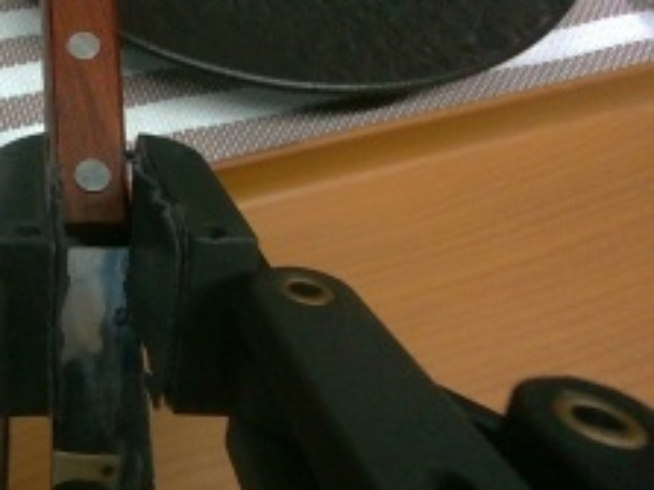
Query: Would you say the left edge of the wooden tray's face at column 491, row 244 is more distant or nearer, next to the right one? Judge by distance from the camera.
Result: nearer
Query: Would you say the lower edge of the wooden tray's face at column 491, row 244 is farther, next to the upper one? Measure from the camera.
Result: no
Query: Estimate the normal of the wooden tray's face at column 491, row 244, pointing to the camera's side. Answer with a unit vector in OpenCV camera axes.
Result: (0.41, -0.39, -0.82)
